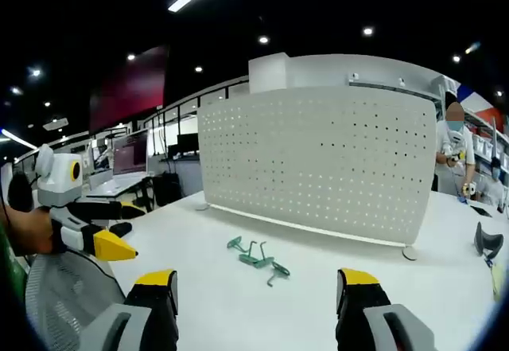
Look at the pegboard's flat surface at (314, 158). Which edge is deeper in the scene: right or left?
left
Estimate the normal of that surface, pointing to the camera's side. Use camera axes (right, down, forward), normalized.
x=-0.53, y=0.21, z=-0.82
